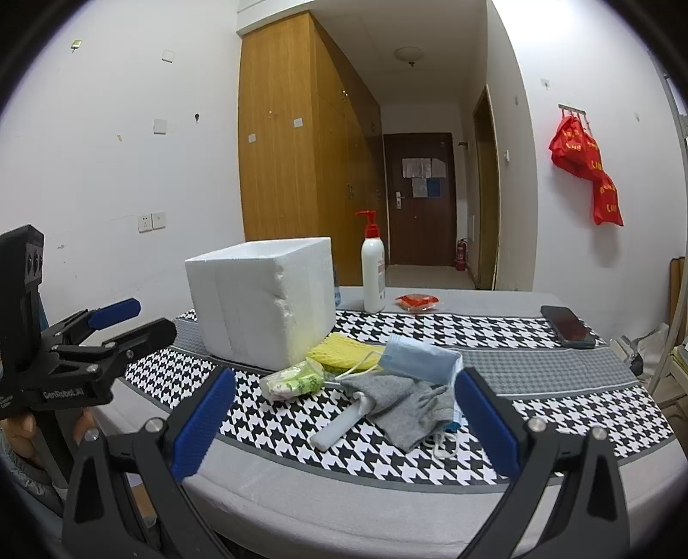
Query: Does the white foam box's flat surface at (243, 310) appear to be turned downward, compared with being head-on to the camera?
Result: Yes.
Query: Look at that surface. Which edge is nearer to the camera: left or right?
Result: The right edge.
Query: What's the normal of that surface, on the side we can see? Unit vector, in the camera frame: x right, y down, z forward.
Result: [-0.29, 0.27, -0.92]
